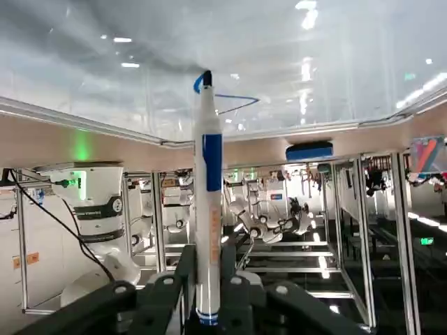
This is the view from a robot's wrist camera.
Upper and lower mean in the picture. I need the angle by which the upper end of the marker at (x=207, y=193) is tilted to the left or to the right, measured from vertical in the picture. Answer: 0°
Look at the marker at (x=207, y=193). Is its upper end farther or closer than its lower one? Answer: closer
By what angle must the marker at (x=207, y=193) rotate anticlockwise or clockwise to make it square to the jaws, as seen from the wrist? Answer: turn it anticlockwise by 1°
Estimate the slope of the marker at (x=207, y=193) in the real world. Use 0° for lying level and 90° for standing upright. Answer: 79°
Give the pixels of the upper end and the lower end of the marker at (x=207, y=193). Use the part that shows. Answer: (x=207, y=70) and (x=207, y=325)
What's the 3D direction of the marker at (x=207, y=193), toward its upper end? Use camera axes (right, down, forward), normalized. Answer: x=0.01, y=-0.99, z=-0.16
